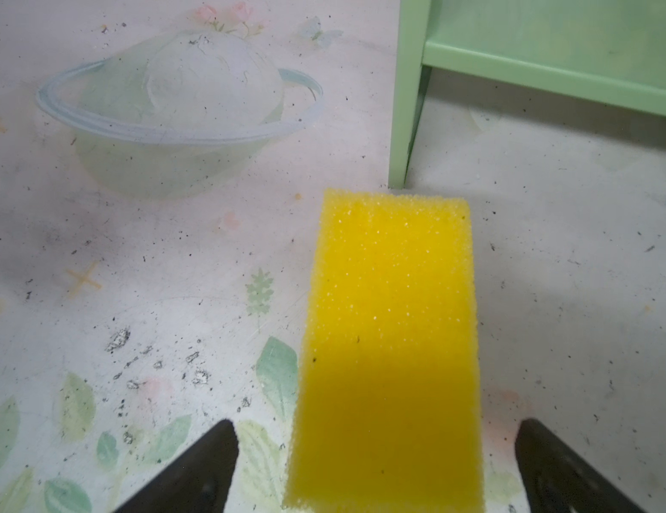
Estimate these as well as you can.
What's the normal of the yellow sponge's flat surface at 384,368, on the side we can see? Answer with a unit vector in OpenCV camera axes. (-0.13, -0.36, -0.92)
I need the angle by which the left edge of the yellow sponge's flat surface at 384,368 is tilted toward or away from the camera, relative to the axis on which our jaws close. 0 deg
